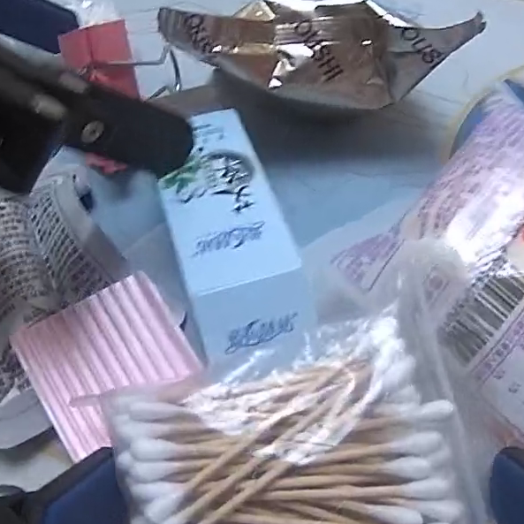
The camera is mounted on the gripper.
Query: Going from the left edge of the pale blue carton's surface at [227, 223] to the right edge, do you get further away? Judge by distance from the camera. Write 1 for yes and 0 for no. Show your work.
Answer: Normal (right, down, forward): (-0.07, -0.61, -0.79)
Result: 0
